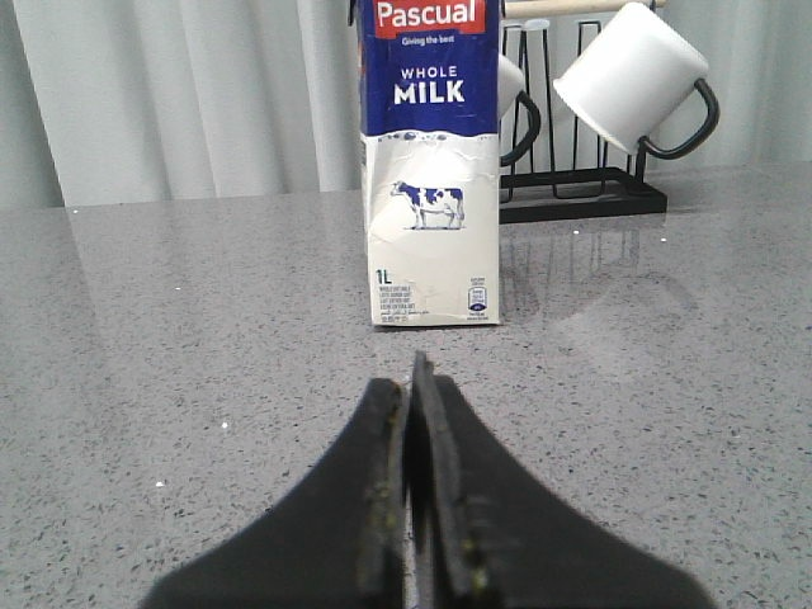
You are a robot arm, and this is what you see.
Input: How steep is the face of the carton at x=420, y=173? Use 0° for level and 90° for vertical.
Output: 87 degrees
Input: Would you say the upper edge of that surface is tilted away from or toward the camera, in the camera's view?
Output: Toward
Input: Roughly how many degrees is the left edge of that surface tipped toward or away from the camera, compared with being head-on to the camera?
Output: Away by 4 degrees
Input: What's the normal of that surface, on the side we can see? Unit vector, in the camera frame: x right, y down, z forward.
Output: x=-0.10, y=0.37, z=-0.93
